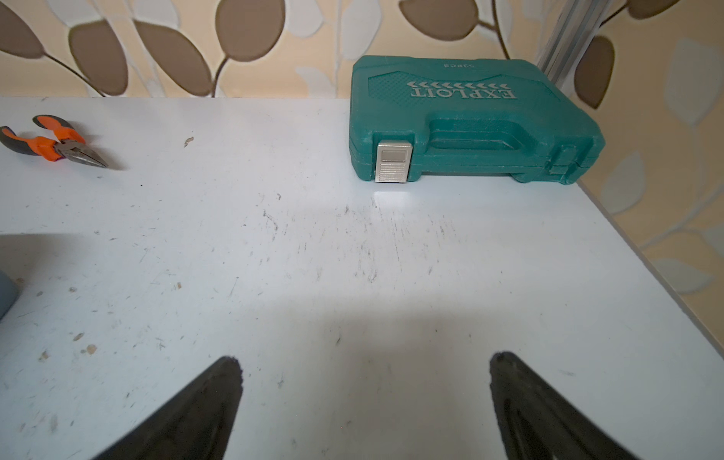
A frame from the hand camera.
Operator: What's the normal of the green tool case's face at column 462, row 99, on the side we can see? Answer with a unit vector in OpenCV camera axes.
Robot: (0.04, -0.64, -0.77)
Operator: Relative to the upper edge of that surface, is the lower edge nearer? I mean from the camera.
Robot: yep
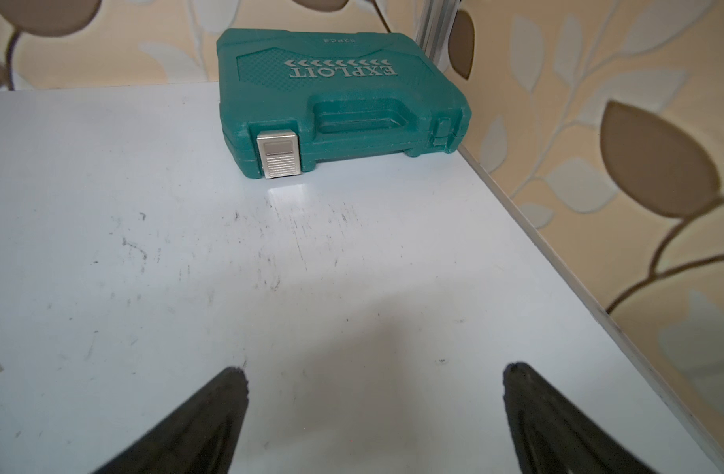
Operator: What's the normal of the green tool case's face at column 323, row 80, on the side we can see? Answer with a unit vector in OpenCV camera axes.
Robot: (0.12, -0.60, -0.79)
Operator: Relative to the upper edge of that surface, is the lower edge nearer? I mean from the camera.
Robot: yep
